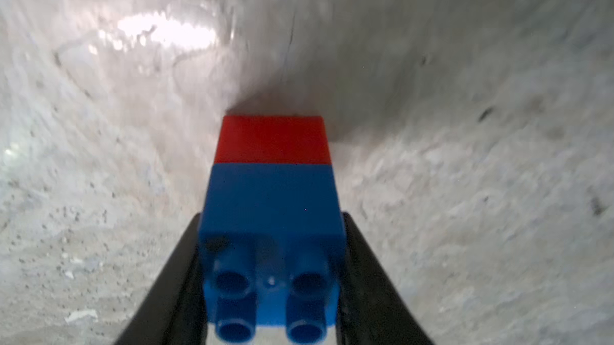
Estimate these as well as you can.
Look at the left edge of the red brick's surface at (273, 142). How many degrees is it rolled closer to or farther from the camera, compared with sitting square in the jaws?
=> Closer by 1 deg.
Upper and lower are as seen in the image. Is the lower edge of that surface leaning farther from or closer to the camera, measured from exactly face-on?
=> Closer.
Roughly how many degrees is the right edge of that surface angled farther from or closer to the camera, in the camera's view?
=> Farther by 3 deg.
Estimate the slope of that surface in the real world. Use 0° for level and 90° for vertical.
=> 81 deg.
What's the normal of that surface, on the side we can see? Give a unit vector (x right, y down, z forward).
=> x=0.08, y=-0.77, z=-0.63
